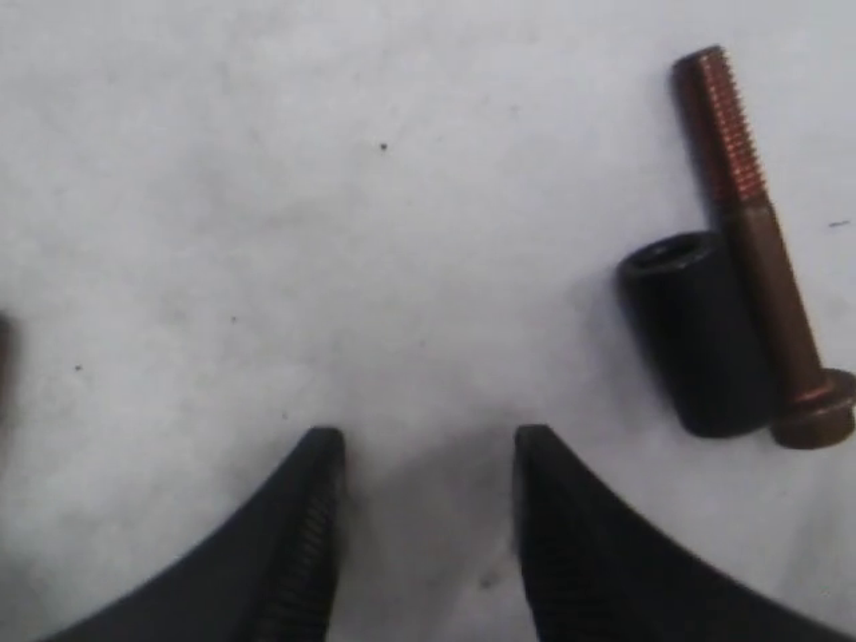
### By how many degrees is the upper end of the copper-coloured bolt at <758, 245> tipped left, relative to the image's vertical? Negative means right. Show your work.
Ends: upper <694, 54>; lower <826, 446>
Result: 19

